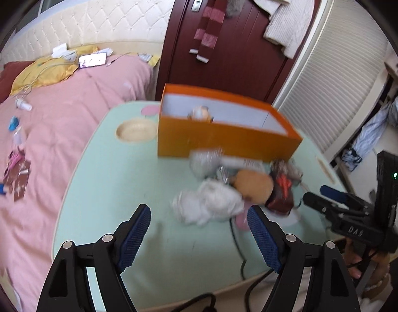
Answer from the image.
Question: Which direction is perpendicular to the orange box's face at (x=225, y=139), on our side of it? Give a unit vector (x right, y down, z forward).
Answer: (0.15, 0.72, -0.68)

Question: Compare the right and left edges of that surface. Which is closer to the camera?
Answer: left

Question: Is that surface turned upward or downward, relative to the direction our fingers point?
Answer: down

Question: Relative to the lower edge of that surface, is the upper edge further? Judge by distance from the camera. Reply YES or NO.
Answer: NO

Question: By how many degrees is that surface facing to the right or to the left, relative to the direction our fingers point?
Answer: right by 10°

